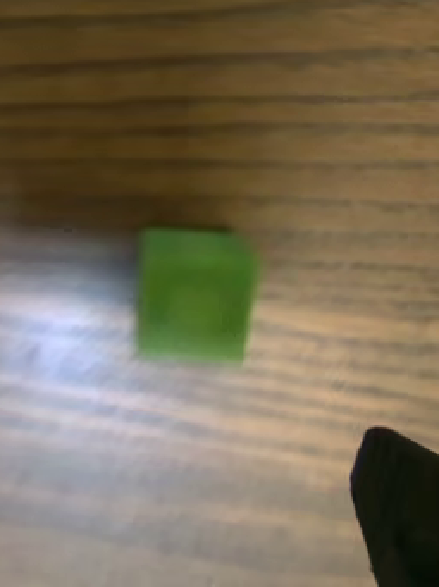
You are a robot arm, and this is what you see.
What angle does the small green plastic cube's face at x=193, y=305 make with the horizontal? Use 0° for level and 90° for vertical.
3 degrees.

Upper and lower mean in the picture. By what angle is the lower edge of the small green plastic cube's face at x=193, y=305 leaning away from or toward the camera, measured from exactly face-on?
15 degrees away from the camera.

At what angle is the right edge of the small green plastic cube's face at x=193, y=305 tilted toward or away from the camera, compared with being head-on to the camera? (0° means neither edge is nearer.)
5 degrees away from the camera.

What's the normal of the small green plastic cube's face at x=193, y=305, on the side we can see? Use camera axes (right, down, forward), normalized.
[0.13, 0.23, -0.96]

